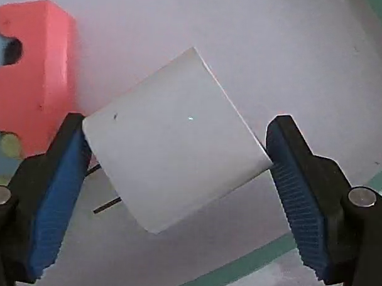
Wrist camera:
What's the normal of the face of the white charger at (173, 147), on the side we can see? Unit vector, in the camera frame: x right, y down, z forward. (-0.12, 0.11, -0.99)
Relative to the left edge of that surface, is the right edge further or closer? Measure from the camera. closer
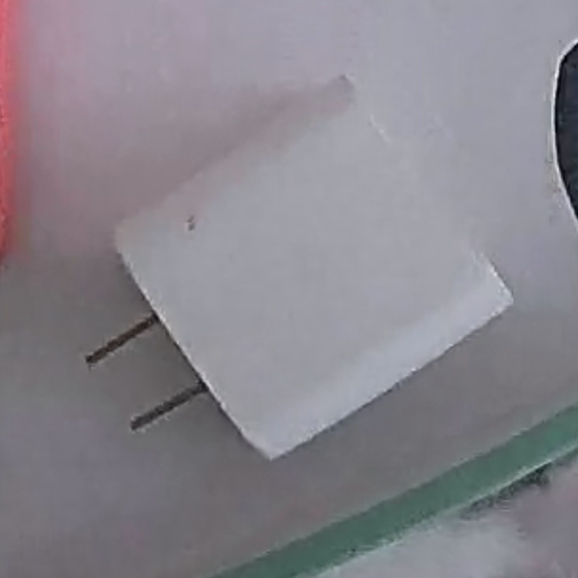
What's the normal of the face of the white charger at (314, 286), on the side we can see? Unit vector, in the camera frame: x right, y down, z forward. (-0.05, 0.10, -0.99)
